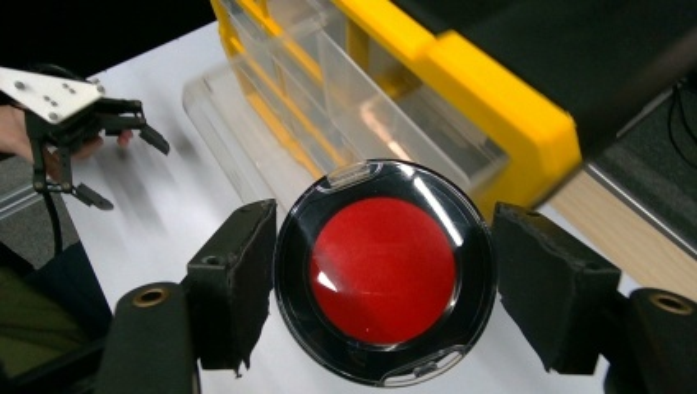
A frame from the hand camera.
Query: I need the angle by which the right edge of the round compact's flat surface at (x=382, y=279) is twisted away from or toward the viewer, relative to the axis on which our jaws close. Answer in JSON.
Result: {"direction": "none", "degrees": 0}
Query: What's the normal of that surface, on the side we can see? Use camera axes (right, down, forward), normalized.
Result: (0.01, -0.19, -0.98)
